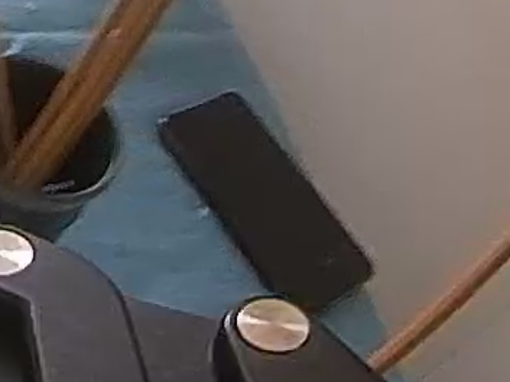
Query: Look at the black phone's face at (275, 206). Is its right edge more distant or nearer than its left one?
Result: More distant.
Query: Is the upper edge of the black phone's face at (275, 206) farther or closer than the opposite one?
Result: Farther.
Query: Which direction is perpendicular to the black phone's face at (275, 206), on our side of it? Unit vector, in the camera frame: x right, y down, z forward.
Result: (0.47, -0.56, -0.68)
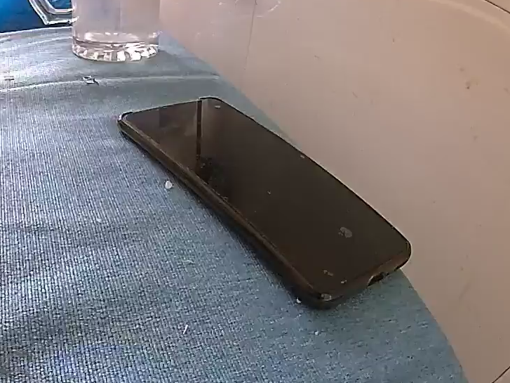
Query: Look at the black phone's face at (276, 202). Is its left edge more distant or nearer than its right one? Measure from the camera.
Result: Nearer.
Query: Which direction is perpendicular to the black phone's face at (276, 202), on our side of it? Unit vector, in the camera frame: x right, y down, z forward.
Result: (0.20, -0.80, -0.56)
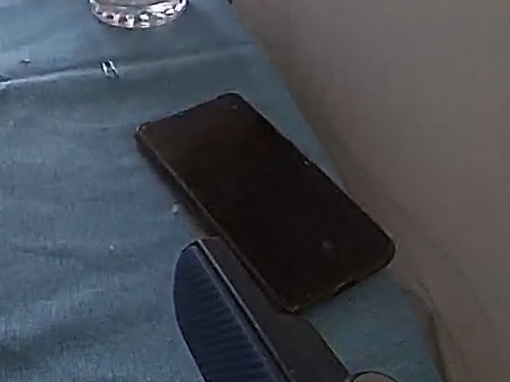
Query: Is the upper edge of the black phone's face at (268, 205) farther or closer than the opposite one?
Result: Farther.
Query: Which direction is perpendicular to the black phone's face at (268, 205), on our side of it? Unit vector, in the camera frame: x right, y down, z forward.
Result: (0.06, -0.73, -0.68)
